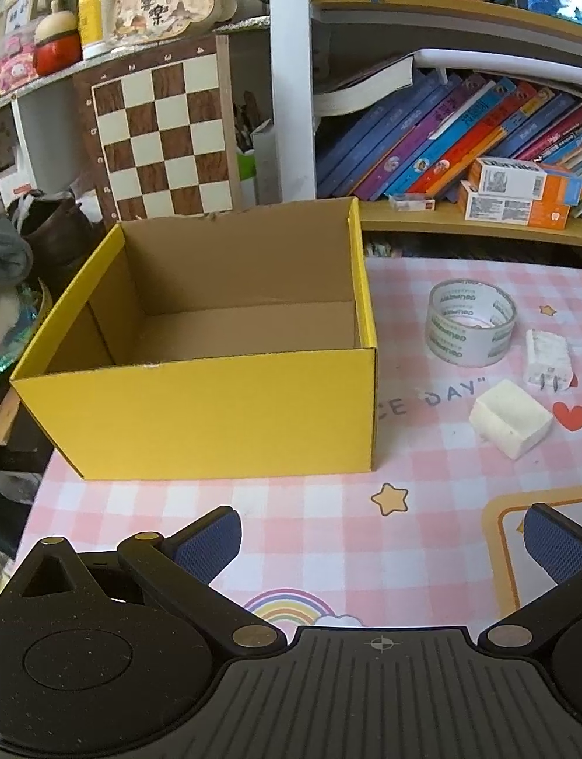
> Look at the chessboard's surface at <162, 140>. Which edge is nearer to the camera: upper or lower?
The upper edge
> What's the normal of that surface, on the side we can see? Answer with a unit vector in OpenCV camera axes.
x=-0.06, y=0.70, z=-0.71
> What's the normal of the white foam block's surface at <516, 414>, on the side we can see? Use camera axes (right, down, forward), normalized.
x=-0.11, y=-0.69, z=-0.71
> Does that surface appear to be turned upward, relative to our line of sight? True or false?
True
